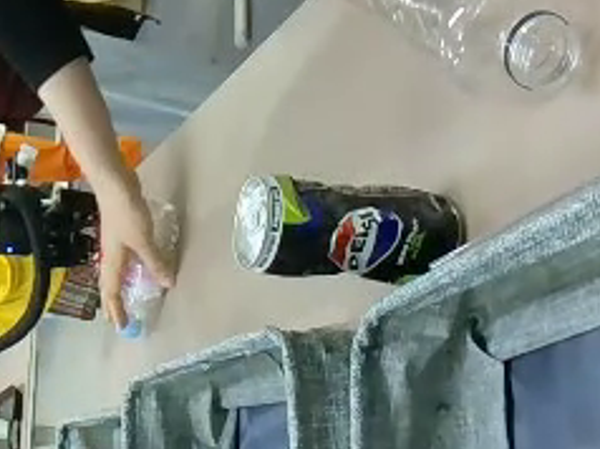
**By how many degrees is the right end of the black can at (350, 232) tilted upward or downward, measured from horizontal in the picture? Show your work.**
Ends: right (465, 238); left (235, 226)
Result: 3 degrees downward

